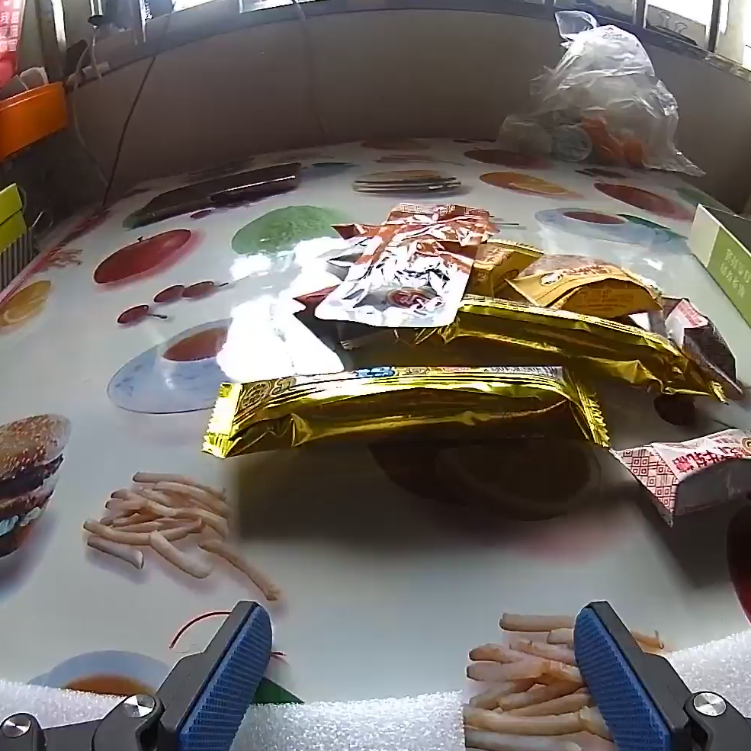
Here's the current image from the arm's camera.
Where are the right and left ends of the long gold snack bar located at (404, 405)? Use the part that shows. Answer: (607, 402) and (201, 418)
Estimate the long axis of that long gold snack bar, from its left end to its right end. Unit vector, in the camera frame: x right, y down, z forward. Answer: [1.00, -0.04, -0.03]
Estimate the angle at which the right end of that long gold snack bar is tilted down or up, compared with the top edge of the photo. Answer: up by 2 deg
